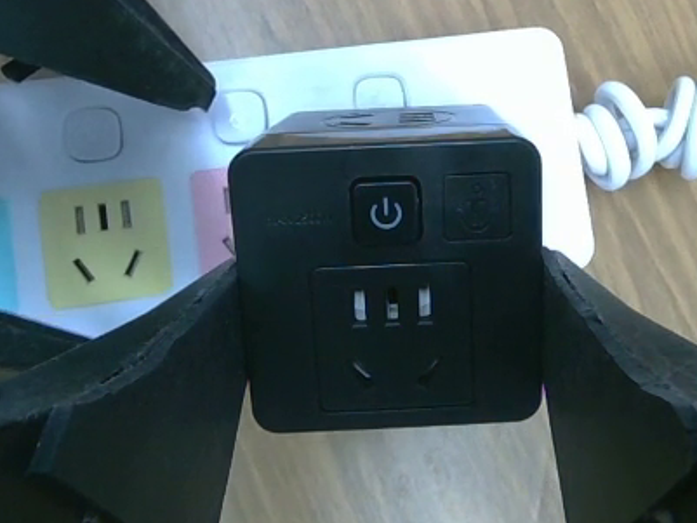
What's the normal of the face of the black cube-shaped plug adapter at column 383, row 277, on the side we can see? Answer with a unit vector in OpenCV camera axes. x=-0.06, y=0.35, z=-0.94
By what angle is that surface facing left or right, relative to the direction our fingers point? right by 3 degrees
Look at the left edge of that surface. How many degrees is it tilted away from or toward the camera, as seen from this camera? away from the camera by 1 degree
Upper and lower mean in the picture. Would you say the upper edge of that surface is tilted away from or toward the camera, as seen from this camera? toward the camera
